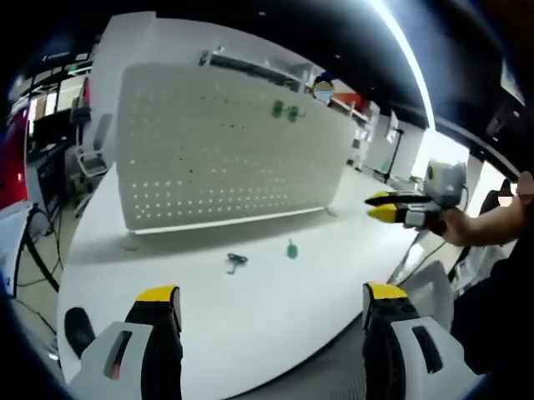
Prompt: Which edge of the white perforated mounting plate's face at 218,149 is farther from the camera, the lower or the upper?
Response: lower

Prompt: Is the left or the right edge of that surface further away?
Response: right

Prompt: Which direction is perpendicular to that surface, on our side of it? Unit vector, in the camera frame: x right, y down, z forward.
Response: x=0.51, y=0.48, z=-0.71

